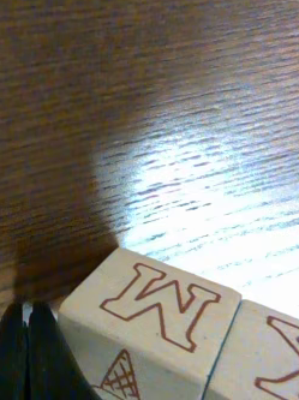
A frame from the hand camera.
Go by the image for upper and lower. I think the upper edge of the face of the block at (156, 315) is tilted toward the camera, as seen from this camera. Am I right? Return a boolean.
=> False
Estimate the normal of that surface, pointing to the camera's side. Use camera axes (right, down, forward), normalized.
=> x=0.13, y=-0.87, z=-0.47
